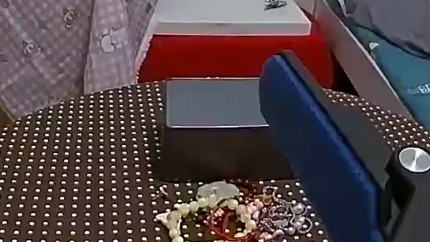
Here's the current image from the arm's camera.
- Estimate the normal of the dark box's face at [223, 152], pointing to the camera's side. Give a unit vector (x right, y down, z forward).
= (0.10, 0.55, -0.83)
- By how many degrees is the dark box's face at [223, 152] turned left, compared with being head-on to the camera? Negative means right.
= -8
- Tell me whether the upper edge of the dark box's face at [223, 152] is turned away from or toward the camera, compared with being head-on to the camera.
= Toward.
